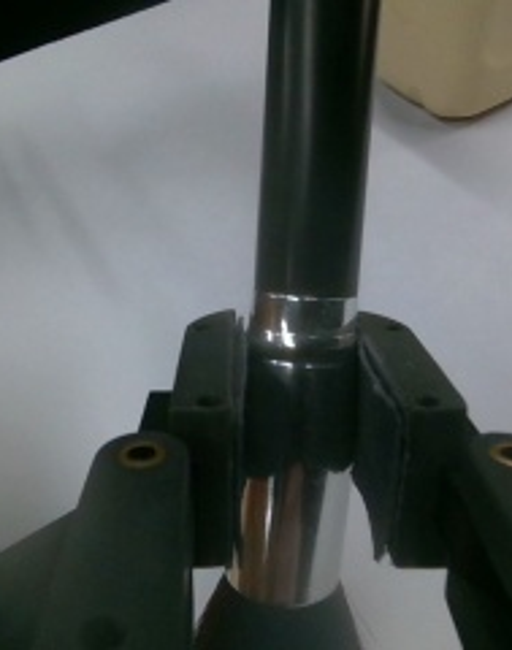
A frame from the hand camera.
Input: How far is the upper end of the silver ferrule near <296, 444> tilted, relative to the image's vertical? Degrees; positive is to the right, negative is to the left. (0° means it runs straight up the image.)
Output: 4
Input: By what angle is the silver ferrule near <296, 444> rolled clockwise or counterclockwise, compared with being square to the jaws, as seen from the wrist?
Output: 3 degrees CW.
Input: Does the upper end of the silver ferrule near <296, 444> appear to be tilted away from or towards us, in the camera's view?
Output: Towards.
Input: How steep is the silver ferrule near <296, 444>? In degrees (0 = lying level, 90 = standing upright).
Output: 48 degrees.
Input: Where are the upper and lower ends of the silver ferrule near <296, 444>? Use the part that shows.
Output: <308, 296> and <284, 606>
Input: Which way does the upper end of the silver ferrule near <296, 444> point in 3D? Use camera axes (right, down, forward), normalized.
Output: x=0.06, y=-0.98, z=-0.20
